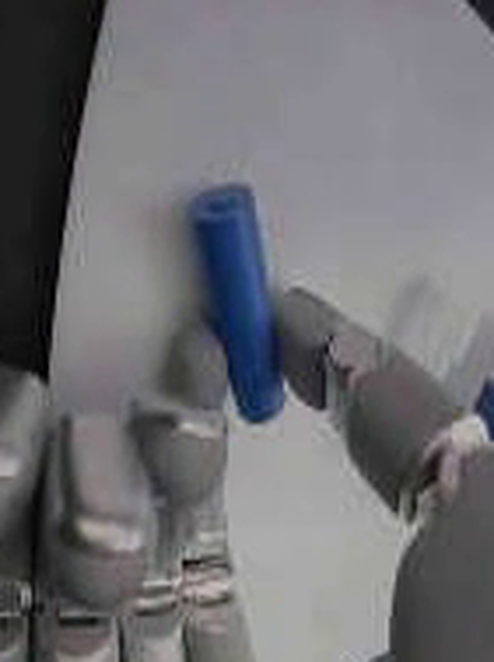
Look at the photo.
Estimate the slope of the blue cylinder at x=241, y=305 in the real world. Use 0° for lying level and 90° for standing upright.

5°

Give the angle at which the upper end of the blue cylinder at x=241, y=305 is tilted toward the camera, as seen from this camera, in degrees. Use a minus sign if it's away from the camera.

40

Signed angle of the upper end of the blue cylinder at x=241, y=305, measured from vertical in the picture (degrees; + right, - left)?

-11

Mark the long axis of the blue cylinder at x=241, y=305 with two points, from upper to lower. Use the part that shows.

x=218, y=188 and x=264, y=420

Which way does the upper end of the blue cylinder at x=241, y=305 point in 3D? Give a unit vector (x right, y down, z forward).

[-0.18, -0.73, -0.65]

